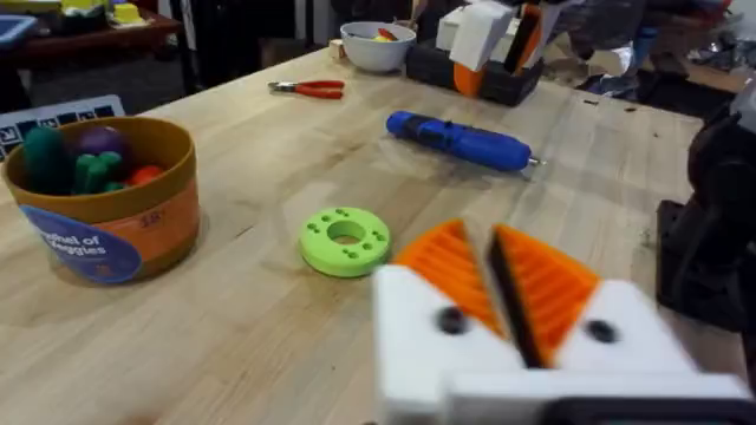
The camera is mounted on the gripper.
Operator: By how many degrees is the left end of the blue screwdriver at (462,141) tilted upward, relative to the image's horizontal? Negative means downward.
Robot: 16
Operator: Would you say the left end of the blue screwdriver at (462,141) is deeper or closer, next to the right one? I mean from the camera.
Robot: deeper
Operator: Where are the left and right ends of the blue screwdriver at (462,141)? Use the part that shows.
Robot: (387,120) and (541,164)
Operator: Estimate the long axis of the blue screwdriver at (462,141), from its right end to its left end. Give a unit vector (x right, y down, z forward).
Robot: x=-0.86, y=-0.33, z=0.39
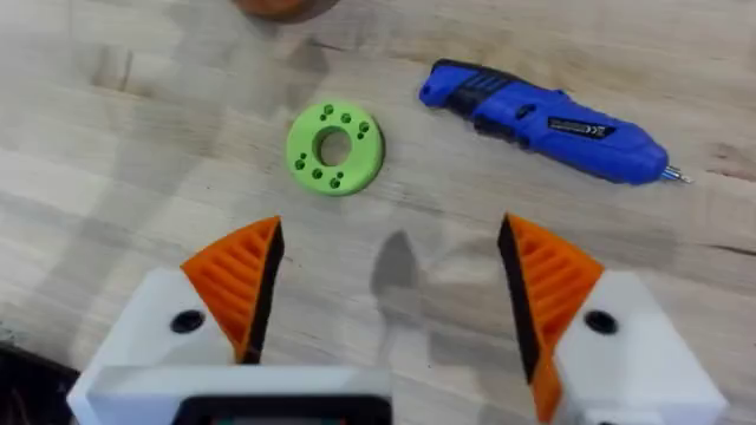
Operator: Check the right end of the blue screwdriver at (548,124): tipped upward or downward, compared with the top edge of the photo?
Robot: down
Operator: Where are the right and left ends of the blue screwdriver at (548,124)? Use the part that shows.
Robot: (691,183) and (426,74)
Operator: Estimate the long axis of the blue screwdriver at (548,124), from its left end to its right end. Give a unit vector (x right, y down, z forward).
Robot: x=0.86, y=0.44, z=-0.25
